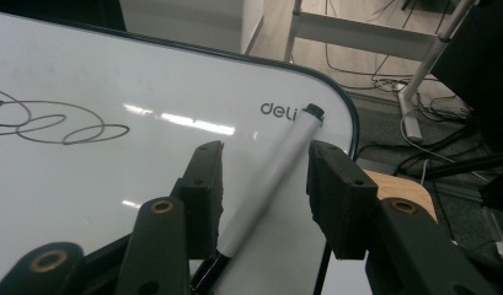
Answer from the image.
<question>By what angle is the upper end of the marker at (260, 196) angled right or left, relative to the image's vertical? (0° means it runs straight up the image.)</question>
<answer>32 degrees right.</answer>
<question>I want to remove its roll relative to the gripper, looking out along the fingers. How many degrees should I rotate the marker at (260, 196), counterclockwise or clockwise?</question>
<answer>Turn it 34 degrees counterclockwise.</answer>
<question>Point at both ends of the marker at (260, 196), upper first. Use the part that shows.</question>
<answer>(316, 105) and (198, 294)</answer>
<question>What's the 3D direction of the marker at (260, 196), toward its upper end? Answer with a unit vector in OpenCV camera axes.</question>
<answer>[0.53, -0.84, 0.09]</answer>
